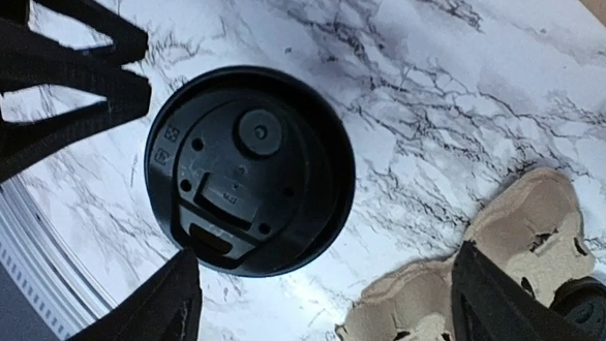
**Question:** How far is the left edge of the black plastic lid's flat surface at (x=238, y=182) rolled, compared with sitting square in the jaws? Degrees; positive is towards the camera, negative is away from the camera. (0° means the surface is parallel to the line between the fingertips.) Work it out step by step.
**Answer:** Normal (right, down, forward): [-0.05, 0.16, -0.99]
Line between the fingertips: [1.00, -0.01, -0.06]
Result: 0

